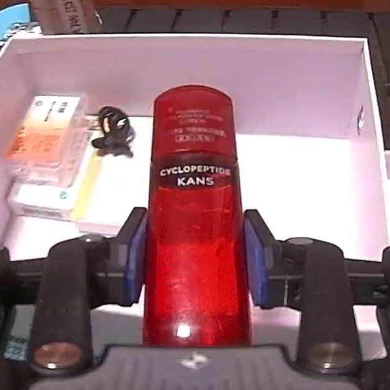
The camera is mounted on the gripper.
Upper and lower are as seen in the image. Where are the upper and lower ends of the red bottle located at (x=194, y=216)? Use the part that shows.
(x=189, y=85) and (x=200, y=347)
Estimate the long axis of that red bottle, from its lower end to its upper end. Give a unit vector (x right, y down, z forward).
(-0.04, -0.88, 0.47)
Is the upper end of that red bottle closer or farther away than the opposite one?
Farther away.
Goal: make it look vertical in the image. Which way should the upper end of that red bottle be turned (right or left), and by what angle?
Turn it right by 2°.
